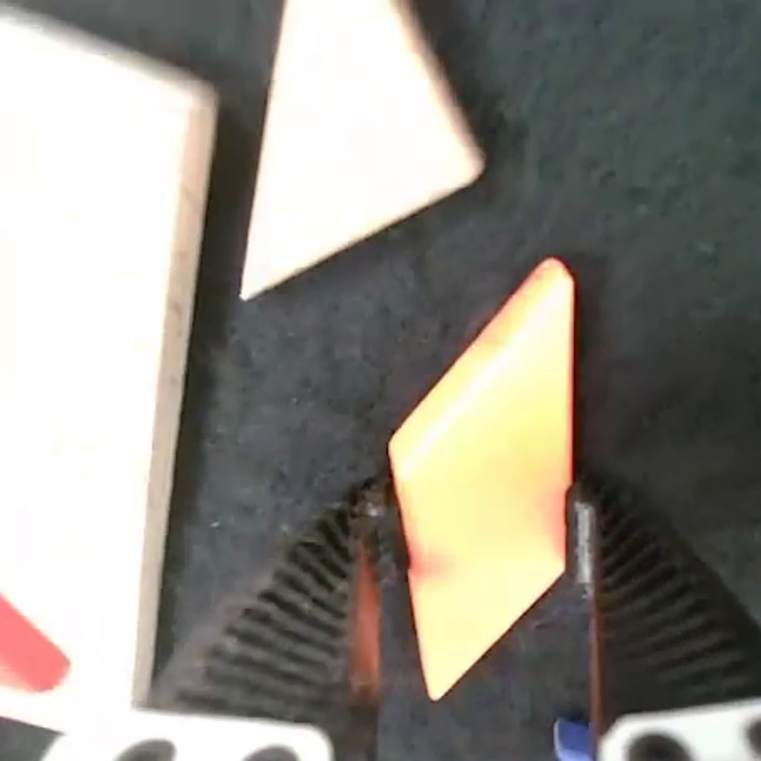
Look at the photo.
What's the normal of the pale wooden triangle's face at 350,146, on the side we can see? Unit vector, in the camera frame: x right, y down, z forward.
[-0.19, 0.47, -0.86]
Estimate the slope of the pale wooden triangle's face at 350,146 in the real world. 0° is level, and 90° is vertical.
1 deg
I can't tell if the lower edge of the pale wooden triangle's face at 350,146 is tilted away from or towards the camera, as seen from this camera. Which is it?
Away from the camera
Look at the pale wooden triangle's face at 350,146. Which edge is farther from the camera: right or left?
The left edge
